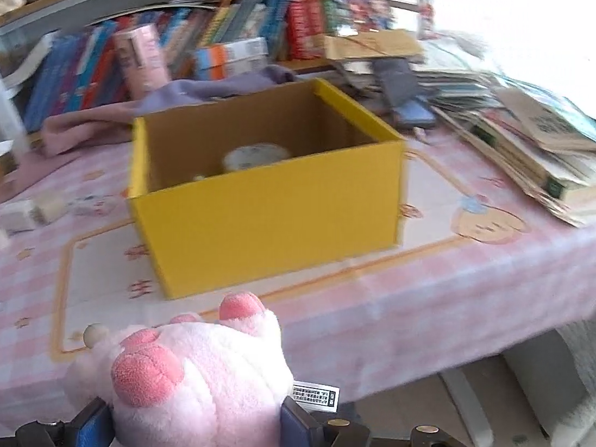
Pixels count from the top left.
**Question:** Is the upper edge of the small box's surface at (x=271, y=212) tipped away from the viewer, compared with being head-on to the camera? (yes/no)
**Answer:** no

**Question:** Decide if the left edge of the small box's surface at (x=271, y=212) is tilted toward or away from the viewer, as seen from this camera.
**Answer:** toward

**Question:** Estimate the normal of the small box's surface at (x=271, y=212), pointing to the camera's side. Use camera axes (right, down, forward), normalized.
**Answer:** x=0.29, y=0.56, z=-0.78

